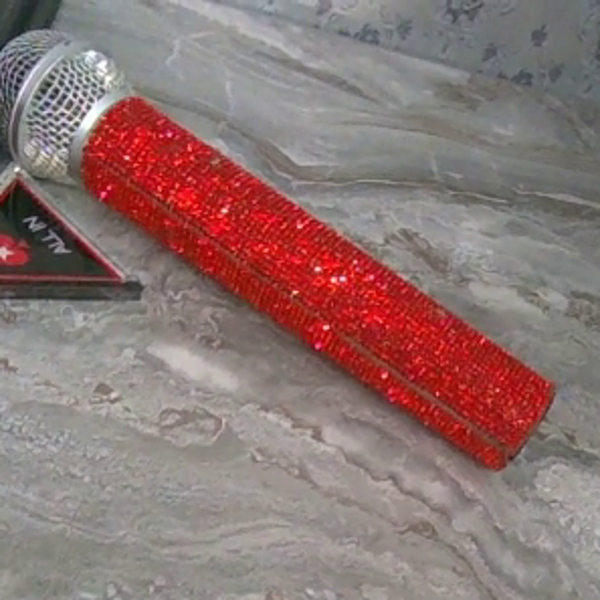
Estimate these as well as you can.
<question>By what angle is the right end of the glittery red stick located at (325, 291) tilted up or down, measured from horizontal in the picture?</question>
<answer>35 degrees down</answer>
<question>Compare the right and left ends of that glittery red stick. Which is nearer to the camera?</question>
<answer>right</answer>
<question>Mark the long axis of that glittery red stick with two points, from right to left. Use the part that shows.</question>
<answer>(530, 435) and (94, 129)</answer>
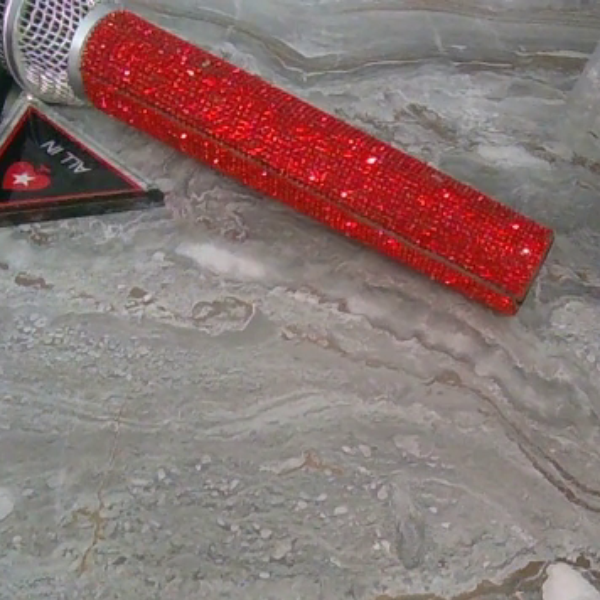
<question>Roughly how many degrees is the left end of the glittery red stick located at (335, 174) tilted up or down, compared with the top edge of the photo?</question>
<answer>28 degrees up</answer>
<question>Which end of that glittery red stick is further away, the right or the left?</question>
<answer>left</answer>
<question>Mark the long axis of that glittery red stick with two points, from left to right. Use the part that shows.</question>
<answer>(85, 42) and (533, 279)</answer>
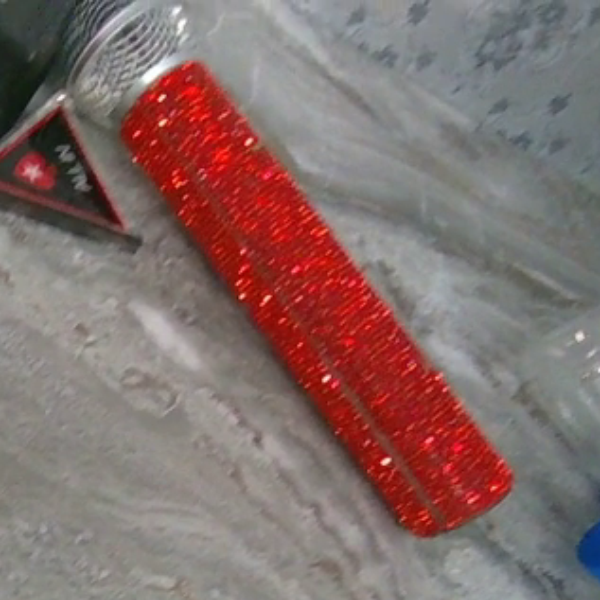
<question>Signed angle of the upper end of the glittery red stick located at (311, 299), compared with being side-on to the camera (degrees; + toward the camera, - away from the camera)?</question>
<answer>-1</answer>
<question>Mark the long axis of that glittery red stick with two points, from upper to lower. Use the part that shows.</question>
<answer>(150, 87) and (474, 517)</answer>
